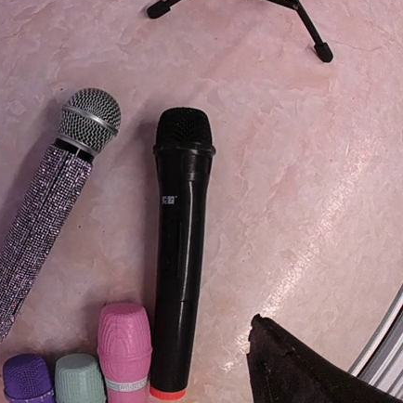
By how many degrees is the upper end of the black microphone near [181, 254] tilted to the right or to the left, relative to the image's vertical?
right by 4 degrees

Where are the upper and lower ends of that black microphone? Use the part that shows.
[185, 108] and [166, 399]

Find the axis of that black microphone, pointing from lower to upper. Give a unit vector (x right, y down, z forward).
x=0.04, y=-1.00, z=-0.04

